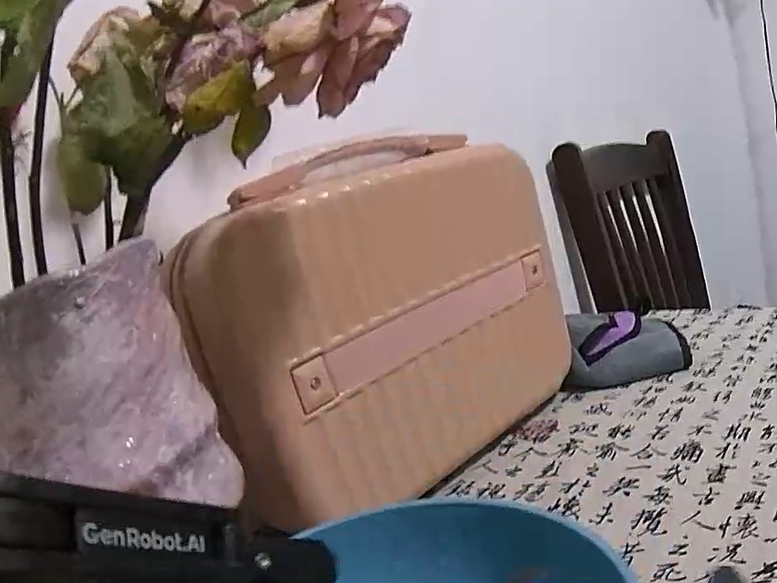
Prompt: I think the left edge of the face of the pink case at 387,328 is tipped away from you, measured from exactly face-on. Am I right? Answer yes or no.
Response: No

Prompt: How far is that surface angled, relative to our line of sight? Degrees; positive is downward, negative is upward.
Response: -3

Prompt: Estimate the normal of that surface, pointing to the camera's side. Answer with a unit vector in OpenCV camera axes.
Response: (0.62, -0.08, -0.78)

